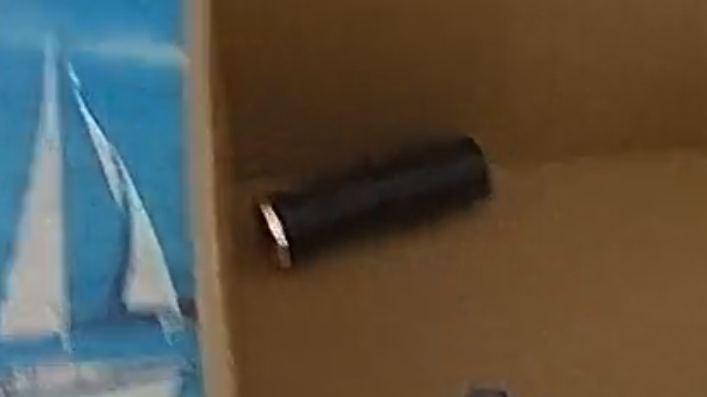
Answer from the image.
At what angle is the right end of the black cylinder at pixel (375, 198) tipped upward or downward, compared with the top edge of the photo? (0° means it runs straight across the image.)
17° up
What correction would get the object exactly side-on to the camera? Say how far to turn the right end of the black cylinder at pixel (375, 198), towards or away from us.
turn it 20° towards us
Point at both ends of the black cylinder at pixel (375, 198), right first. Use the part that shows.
(488, 163) and (263, 234)
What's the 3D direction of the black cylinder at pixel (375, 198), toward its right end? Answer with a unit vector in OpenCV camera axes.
(0.90, -0.28, 0.33)
